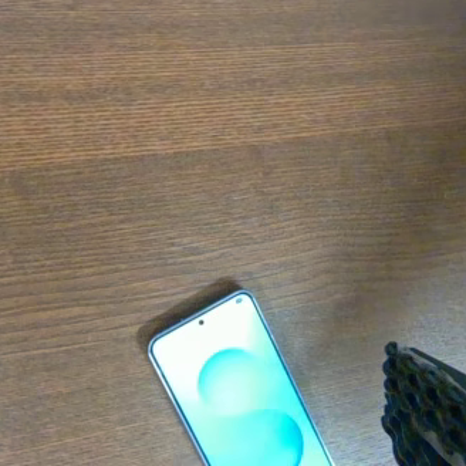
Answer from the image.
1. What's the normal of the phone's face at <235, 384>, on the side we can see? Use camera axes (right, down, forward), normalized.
x=0.31, y=0.08, z=-0.95
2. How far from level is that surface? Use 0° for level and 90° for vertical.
2 deg
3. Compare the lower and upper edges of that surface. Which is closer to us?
the upper edge
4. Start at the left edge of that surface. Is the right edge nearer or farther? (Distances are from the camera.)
farther
